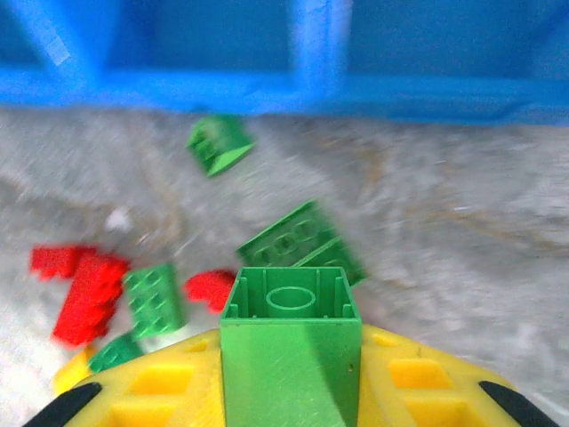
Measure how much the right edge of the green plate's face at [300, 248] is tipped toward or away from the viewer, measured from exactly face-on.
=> 7 degrees toward
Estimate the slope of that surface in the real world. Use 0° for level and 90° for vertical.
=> 3 degrees
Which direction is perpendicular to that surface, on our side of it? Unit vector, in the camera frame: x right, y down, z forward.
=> (-0.17, -0.11, -0.98)
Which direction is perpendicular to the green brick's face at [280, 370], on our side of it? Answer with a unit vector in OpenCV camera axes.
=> (0.00, 0.13, -0.99)
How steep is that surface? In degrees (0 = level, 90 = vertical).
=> 14 degrees
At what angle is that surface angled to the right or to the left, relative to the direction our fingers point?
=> 0 degrees
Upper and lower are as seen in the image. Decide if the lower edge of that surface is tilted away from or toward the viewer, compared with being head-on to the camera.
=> Away
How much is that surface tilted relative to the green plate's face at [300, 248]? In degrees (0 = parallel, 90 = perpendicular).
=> 17 degrees
